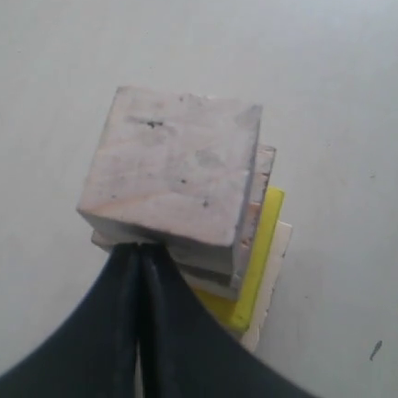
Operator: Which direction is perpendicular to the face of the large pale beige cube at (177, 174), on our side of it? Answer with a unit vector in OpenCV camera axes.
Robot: [-0.06, -0.29, -0.95]
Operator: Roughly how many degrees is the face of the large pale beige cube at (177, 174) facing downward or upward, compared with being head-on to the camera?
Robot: Upward by 20°.
